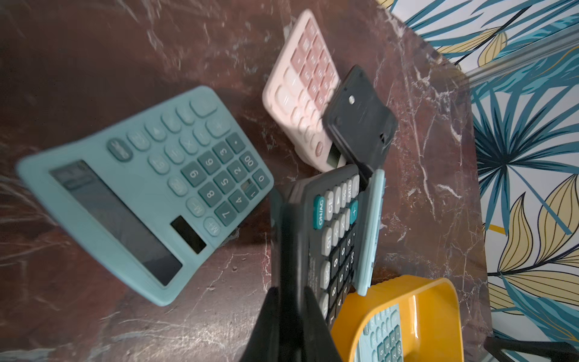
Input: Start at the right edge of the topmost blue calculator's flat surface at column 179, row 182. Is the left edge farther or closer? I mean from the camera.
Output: Closer.
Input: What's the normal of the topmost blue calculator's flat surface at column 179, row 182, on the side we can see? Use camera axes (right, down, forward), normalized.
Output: (0.62, -0.17, -0.76)
